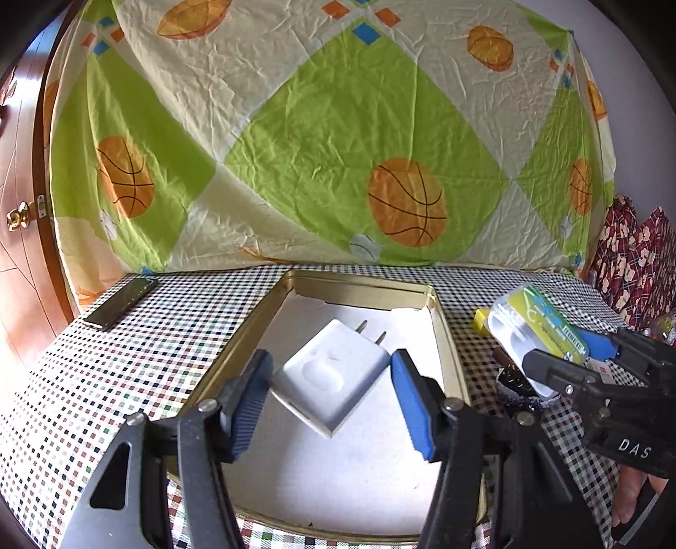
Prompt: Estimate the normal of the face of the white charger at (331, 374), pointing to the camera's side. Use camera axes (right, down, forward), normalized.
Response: (0.06, -0.73, -0.69)

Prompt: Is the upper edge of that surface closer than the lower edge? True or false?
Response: false

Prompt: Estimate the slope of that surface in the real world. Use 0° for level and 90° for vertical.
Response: 20°

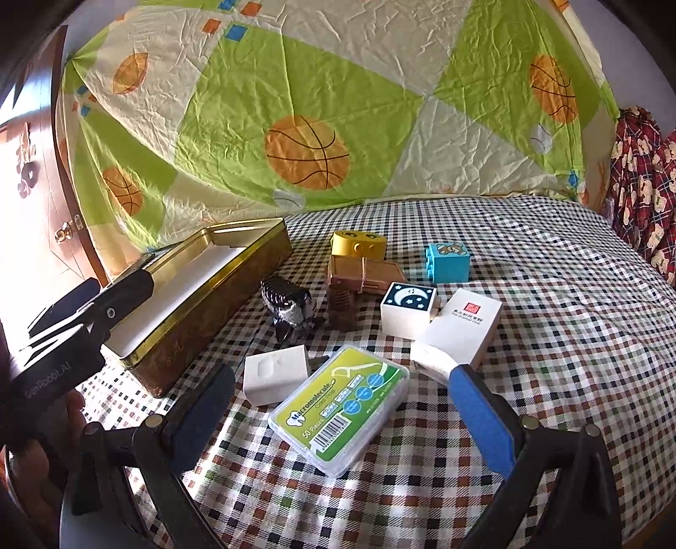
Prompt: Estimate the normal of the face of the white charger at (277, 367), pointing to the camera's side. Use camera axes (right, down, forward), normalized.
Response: (-0.13, -0.86, -0.49)

